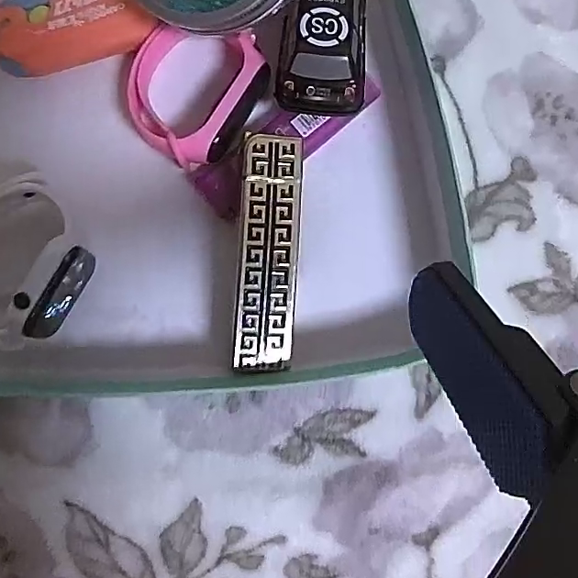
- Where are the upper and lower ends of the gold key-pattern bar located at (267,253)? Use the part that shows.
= (270,134) and (261,372)
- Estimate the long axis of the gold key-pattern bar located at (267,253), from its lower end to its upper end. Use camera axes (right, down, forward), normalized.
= [0.03, -1.00, -0.08]
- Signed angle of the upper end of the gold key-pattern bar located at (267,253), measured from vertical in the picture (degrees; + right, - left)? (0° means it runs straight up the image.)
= 2
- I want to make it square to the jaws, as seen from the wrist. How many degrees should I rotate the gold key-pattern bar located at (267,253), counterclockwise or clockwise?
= turn it counterclockwise by 3 degrees
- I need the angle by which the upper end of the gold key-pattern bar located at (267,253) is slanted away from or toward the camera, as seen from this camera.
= toward by 1 degree
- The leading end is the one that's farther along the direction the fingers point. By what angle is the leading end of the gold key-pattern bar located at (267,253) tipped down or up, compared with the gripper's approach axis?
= up by 61 degrees
